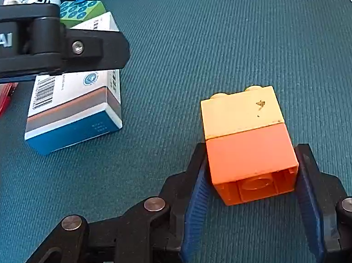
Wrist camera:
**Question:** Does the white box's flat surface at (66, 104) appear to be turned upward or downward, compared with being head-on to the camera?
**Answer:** Up

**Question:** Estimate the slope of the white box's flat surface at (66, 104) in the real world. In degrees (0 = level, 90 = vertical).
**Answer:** 2 degrees

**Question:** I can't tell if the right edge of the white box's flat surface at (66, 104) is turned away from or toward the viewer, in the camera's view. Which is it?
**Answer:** Toward

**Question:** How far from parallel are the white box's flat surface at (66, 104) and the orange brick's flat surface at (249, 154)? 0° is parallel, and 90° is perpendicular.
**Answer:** 0 degrees

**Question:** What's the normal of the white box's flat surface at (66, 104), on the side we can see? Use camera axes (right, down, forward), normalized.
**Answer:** (-0.29, -0.47, -0.83)

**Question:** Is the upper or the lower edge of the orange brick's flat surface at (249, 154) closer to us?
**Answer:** Lower

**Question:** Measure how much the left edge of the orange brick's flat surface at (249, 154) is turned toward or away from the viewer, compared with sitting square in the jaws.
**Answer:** 5 degrees away

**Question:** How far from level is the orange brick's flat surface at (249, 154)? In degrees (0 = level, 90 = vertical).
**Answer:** 2 degrees

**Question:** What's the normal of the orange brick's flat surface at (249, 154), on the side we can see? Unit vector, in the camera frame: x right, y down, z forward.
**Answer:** (-0.30, -0.47, -0.83)

